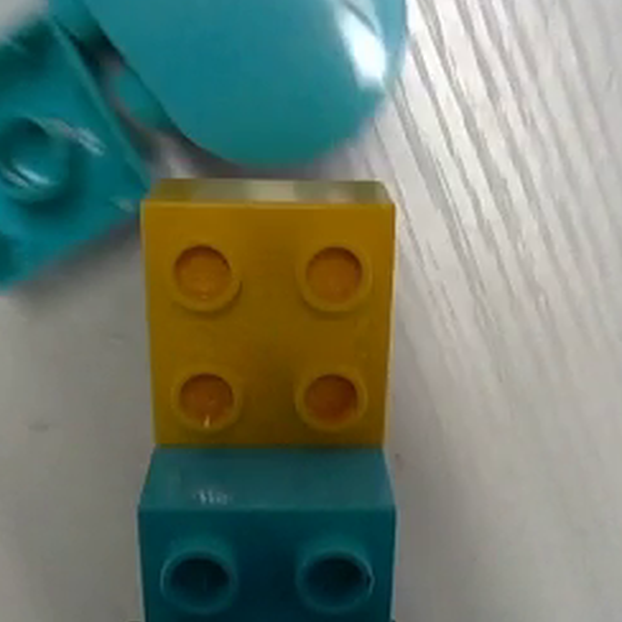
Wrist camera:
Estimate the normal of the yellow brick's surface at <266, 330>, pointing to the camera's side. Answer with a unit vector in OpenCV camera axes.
(0.00, 0.28, -0.96)

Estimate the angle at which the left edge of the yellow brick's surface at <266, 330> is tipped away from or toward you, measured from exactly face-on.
2 deg away

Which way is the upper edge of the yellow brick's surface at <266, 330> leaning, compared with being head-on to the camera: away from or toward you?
Toward

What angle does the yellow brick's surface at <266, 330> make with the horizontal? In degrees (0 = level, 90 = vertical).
9 deg

